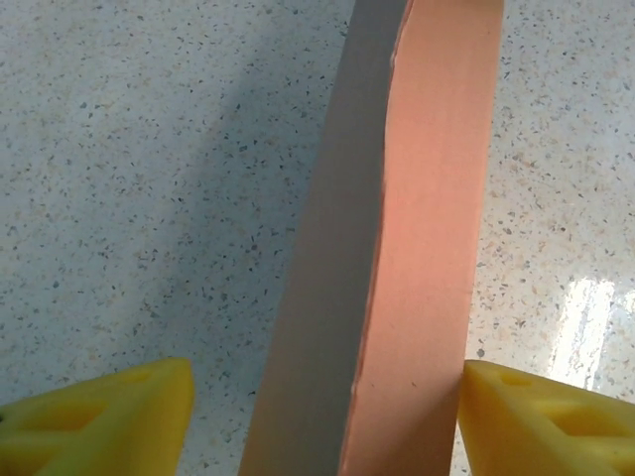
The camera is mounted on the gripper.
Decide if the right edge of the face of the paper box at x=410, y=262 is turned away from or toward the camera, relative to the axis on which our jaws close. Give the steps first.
Normal (right, down, forward): x=0.28, y=-0.17, z=-0.95
Line between the fingertips: x=1.00, y=0.00, z=-0.02
Result: Away

